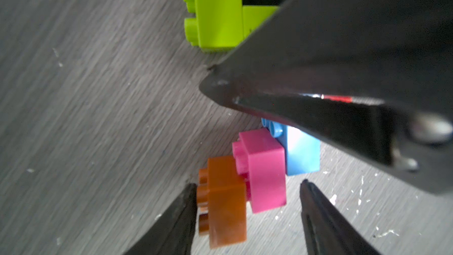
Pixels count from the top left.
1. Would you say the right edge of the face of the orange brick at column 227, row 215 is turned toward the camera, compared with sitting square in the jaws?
No
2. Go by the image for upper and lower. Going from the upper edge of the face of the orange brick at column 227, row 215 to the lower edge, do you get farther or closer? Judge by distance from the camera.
Farther
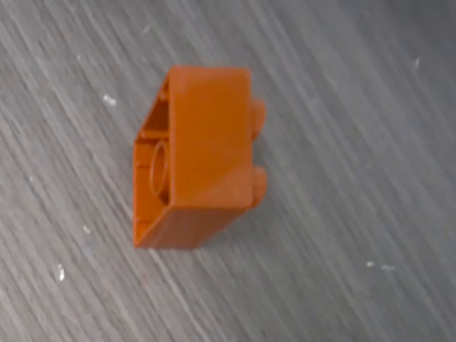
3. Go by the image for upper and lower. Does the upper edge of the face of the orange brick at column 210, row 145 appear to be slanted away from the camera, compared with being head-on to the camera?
Yes
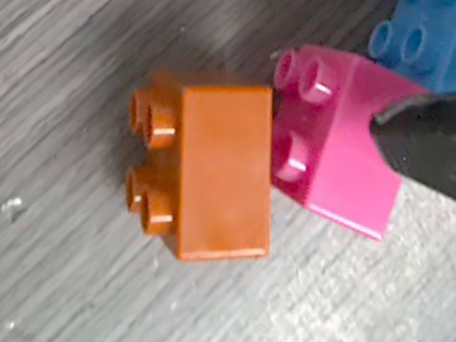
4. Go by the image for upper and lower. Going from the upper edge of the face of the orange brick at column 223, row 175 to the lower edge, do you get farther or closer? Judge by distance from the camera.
Farther
